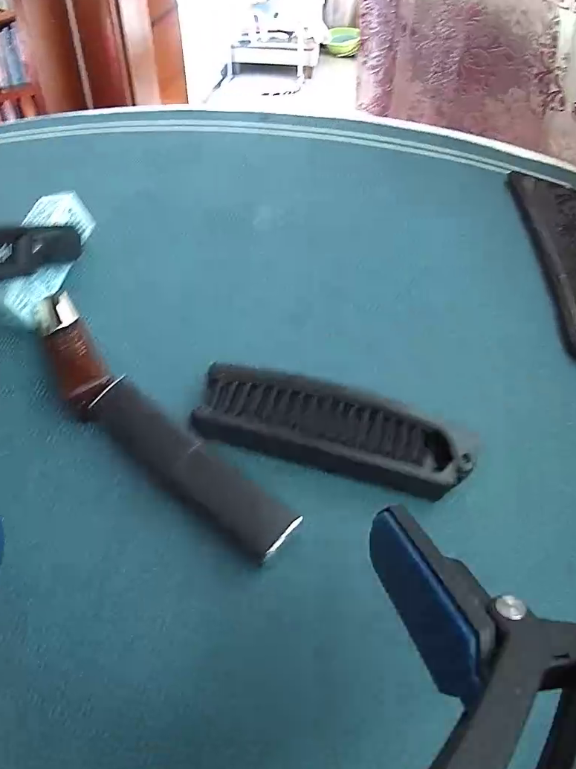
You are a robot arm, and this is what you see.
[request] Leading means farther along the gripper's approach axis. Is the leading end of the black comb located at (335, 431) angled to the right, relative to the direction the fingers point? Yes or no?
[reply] no
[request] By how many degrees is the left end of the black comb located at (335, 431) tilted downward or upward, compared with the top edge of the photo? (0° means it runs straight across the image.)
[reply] 17 deg up
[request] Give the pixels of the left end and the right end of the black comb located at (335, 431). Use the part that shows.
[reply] (198, 389) and (471, 472)
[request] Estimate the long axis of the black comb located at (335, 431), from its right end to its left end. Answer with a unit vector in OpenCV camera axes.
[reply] (-0.95, -0.27, 0.11)
